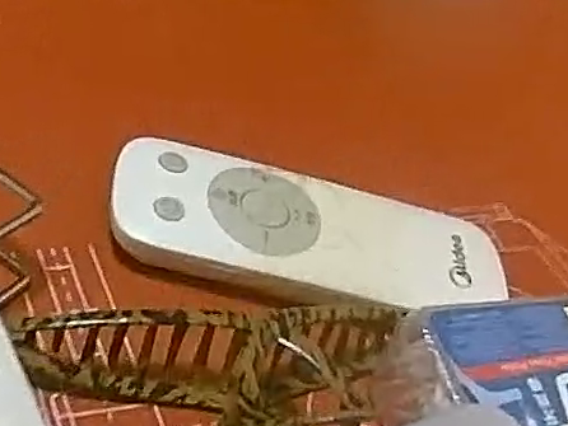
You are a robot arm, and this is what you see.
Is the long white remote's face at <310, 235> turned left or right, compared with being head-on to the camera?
Right.

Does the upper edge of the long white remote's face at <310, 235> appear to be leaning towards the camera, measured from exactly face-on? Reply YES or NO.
NO

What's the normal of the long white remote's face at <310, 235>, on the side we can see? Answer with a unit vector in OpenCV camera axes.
x=0.34, y=-0.65, z=-0.68

